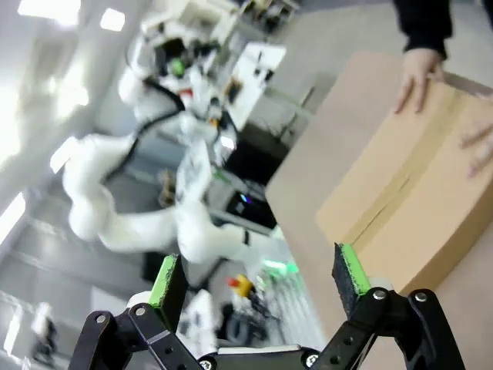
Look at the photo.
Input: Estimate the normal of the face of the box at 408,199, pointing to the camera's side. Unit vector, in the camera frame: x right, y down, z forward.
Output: [-0.85, -0.36, -0.39]
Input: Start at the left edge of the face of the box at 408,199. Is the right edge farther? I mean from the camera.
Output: Nope.
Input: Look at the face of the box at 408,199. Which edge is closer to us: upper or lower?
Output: The lower edge.
